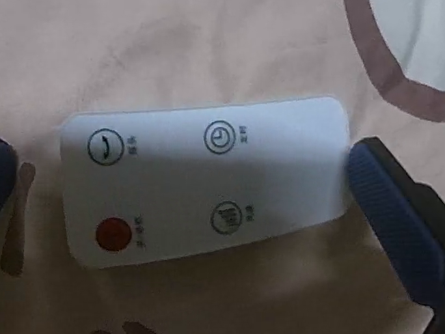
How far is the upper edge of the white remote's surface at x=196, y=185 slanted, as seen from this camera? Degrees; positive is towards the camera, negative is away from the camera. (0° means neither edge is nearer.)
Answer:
8
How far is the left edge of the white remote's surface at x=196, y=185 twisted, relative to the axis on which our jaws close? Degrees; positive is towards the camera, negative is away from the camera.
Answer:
5
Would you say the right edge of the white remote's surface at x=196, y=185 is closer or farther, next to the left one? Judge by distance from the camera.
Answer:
Farther
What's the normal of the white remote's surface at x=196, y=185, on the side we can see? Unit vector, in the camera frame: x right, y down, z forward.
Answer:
(0.22, 0.09, -0.97)
